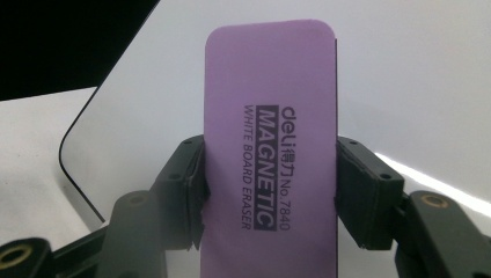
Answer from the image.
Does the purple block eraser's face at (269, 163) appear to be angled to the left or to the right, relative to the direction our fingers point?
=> Left
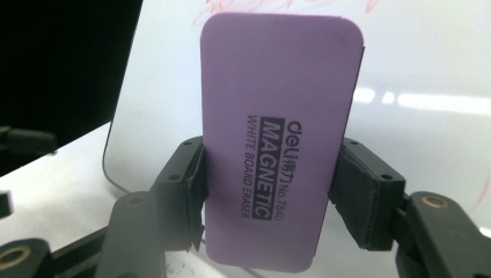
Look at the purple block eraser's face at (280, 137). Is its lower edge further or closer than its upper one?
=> Further
